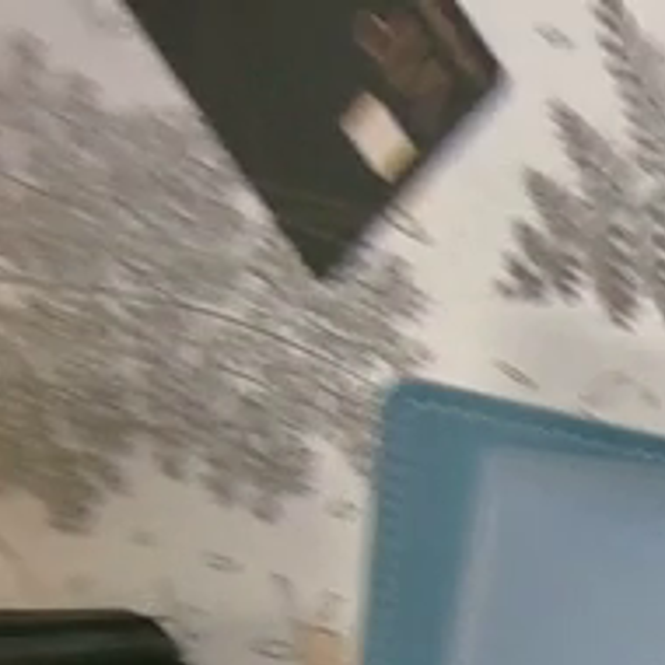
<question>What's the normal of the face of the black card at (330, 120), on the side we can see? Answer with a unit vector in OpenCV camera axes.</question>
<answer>[-0.66, -0.05, -0.75]</answer>
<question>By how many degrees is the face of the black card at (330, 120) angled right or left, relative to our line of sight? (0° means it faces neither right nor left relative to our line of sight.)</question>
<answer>41° left.</answer>
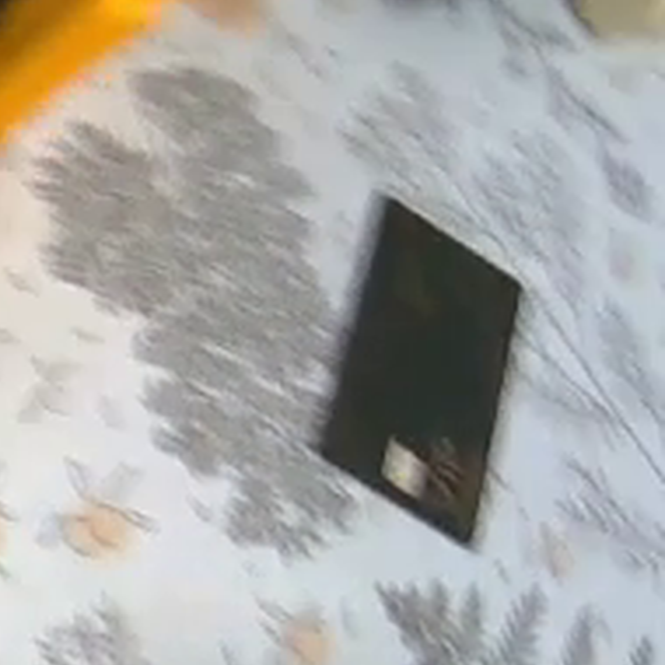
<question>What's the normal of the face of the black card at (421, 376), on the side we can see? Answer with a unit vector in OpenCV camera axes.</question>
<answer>[0.70, -0.29, -0.66]</answer>
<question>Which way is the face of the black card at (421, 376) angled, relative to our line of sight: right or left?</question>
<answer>Right.</answer>
